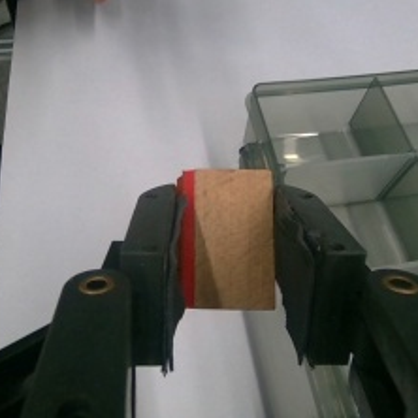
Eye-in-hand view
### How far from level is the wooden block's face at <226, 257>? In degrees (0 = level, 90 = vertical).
30°.

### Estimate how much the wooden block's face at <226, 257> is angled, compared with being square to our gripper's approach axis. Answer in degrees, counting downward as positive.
-18

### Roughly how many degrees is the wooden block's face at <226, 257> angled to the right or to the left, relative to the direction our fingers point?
2° to the right.

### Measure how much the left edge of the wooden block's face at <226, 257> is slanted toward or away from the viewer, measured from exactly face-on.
7° toward the viewer.

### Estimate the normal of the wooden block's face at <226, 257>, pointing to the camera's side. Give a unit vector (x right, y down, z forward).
(0.08, 0.04, -1.00)

